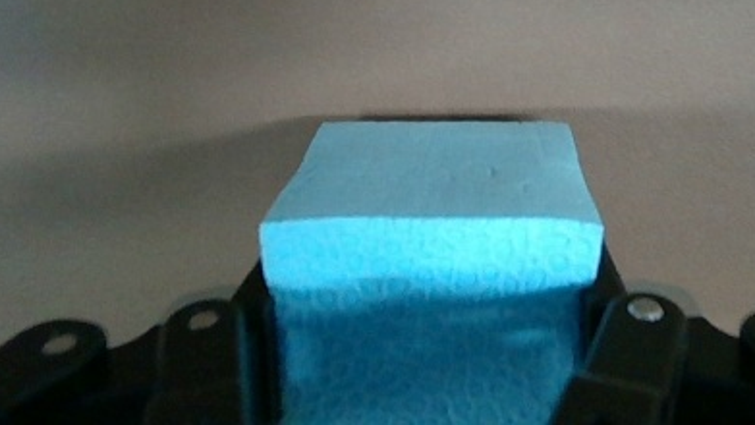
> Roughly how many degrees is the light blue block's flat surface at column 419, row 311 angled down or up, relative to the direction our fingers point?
4° up
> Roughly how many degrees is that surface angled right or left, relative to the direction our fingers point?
0°
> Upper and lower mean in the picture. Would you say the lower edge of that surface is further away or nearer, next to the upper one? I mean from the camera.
further away
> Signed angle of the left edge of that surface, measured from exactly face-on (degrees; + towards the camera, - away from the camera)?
-5
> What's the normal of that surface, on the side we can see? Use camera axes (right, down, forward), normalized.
x=-0.14, y=0.36, z=-0.92
